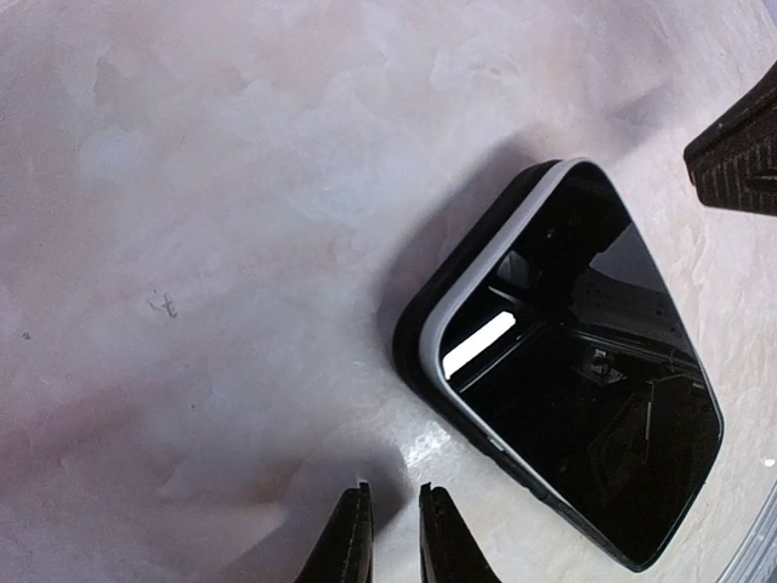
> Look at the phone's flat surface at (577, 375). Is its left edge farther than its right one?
No
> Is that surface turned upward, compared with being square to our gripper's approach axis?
Yes
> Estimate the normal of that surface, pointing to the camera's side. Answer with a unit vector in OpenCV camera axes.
x=0.35, y=0.00, z=-0.94
